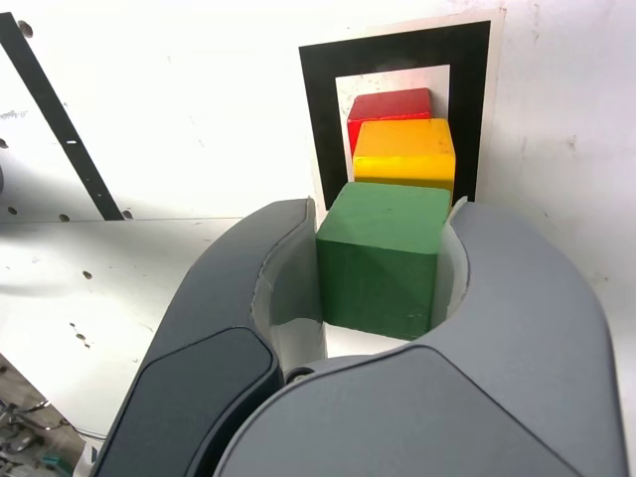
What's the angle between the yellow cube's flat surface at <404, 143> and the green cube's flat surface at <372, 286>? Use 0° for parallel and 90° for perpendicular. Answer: 80°
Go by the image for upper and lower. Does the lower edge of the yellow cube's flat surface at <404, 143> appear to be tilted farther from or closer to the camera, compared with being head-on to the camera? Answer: closer to the camera
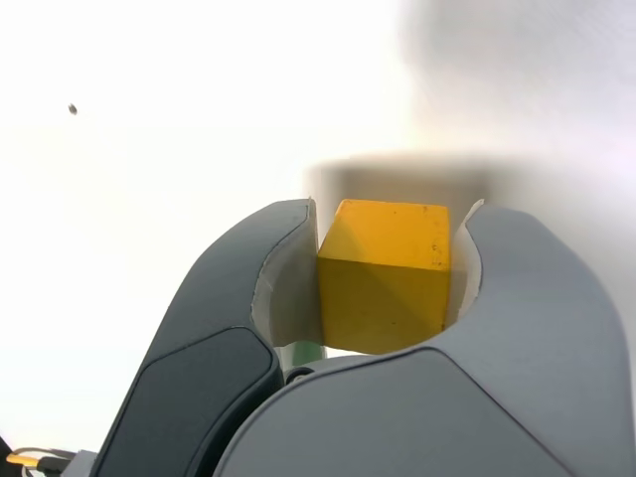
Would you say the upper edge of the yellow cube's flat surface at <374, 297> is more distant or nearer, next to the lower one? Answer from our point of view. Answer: nearer
